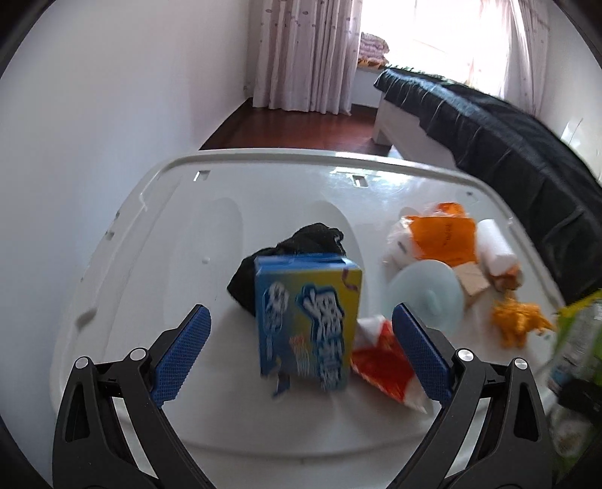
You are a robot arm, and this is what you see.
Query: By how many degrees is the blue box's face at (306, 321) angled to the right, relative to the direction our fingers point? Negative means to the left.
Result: 2
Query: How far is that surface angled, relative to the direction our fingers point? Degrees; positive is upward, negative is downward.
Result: 8
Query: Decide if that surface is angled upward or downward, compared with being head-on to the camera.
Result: Down.
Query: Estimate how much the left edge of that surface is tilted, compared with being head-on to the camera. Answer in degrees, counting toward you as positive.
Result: 4
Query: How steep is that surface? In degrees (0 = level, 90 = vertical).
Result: 48 deg.
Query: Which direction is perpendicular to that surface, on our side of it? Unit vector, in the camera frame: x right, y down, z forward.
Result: x=0.04, y=0.11, z=-0.99
